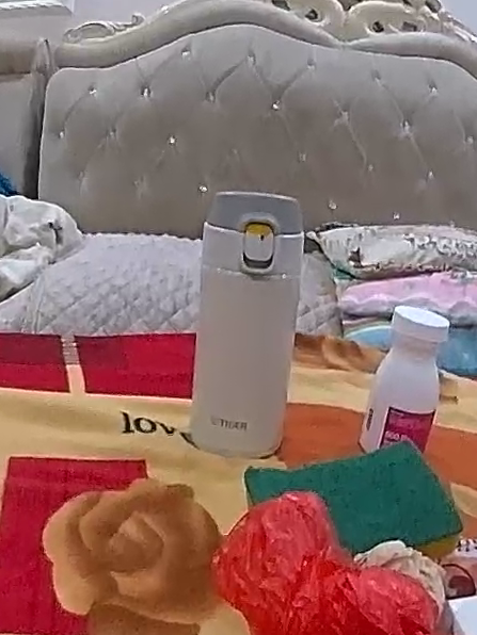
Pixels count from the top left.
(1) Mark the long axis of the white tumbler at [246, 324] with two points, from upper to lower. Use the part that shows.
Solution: [254, 193] and [235, 456]
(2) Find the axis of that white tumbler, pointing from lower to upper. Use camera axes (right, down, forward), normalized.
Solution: (0.07, -0.94, -0.32)
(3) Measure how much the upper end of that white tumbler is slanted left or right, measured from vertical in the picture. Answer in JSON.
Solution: {"direction": "right", "degrees": 4}
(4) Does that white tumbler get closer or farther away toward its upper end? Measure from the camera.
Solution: Closer
